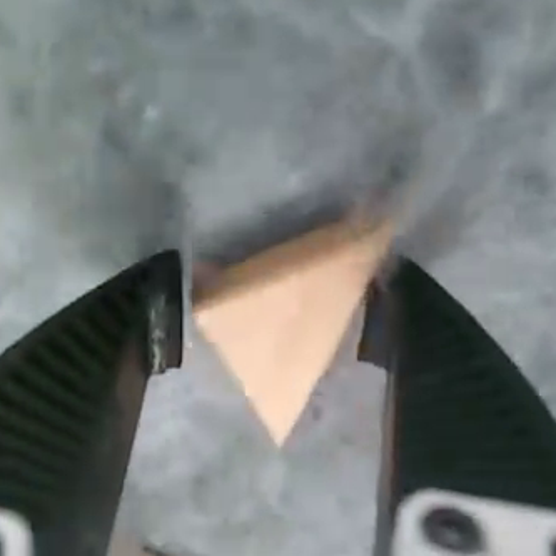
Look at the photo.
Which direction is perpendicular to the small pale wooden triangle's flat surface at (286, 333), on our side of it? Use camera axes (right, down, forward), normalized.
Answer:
(0.12, 0.59, -0.80)
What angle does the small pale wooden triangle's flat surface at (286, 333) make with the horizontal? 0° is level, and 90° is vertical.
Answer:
7°
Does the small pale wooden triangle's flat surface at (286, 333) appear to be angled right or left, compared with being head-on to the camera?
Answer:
Right
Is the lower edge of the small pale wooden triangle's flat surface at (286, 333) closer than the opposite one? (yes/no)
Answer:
No
